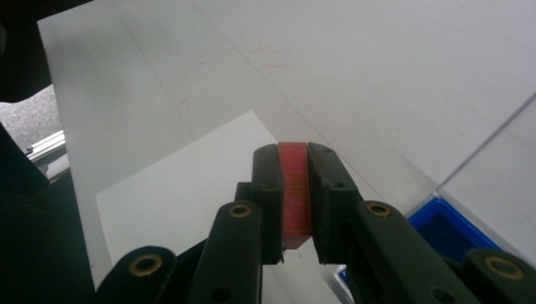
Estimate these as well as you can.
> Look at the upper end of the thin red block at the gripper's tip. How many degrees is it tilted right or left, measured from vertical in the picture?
4° left.
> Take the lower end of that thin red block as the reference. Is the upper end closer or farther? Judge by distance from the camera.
Farther.
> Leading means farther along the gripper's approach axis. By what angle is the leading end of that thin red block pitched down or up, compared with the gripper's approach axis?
41° up.
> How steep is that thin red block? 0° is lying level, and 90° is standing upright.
2°.
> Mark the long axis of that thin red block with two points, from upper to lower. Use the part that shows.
293,141 and 300,248
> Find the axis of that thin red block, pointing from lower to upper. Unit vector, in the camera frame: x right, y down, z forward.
[-0.01, -0.85, 0.53]
